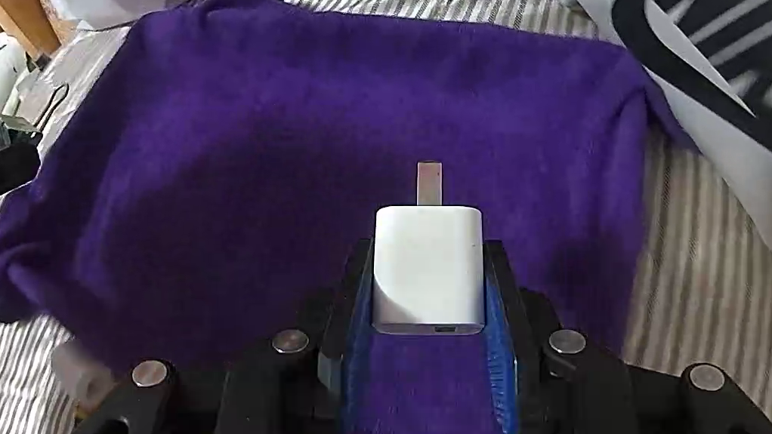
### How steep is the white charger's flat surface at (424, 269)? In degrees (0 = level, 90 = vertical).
8 deg.

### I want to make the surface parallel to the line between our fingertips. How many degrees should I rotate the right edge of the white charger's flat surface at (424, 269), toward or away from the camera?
Turn it away from the camera by 6 deg.

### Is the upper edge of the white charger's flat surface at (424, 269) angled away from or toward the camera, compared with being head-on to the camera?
Away.

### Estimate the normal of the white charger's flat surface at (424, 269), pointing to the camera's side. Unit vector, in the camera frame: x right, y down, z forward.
x=-0.19, y=-0.28, z=-0.94

